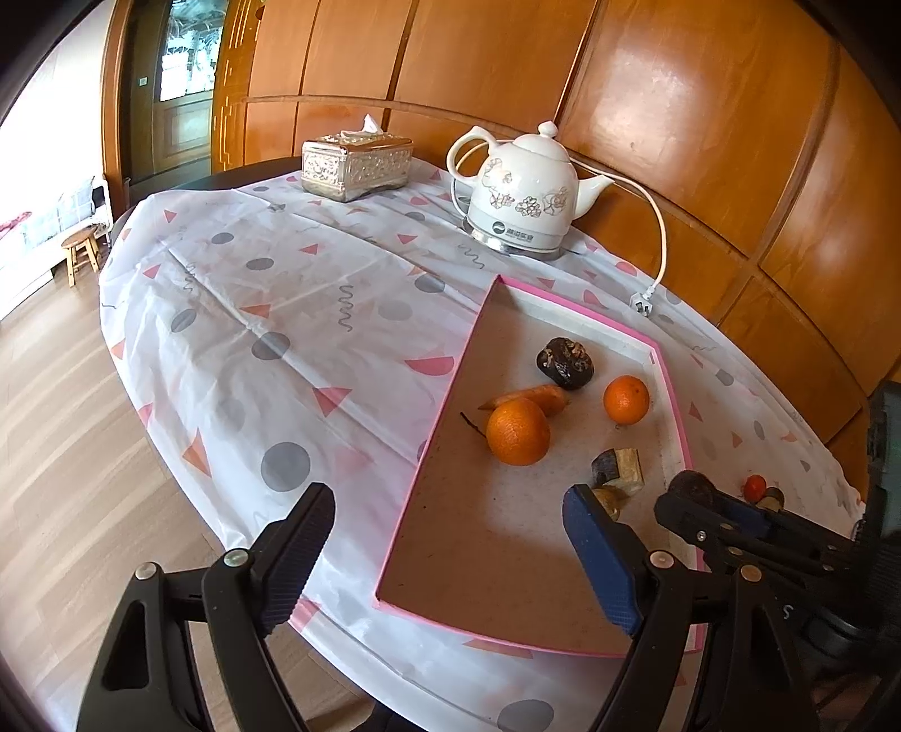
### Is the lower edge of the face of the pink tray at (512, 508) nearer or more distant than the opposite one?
Nearer.

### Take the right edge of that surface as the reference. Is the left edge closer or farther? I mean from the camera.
Closer.

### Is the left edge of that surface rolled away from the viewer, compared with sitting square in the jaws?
No.

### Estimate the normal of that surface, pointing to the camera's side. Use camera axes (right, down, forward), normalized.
[0.23, -0.70, -0.68]

